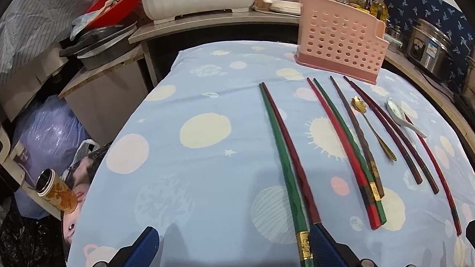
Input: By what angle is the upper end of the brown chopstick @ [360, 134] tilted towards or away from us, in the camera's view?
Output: Away from us by 50 degrees
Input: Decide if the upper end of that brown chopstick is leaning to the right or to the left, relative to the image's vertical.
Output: To the left
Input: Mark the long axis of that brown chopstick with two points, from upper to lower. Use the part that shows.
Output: [330, 76] and [381, 197]
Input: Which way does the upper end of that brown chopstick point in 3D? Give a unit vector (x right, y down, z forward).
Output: x=0.15, y=-0.66, z=0.74
